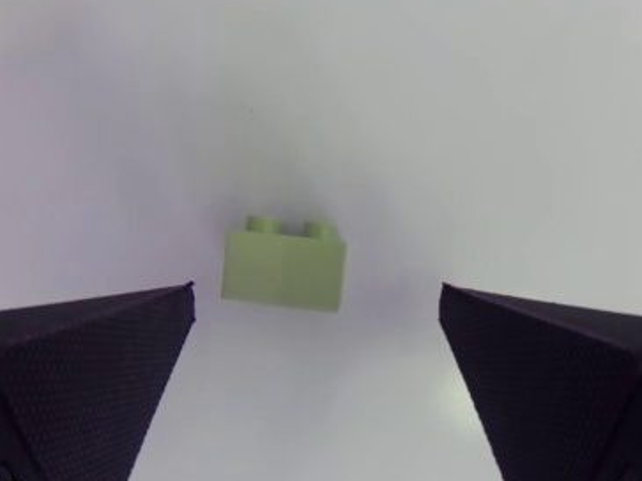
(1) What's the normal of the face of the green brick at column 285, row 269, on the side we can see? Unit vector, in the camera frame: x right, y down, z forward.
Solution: [-0.03, 0.00, -1.00]
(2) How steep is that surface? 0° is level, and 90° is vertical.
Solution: 1°.
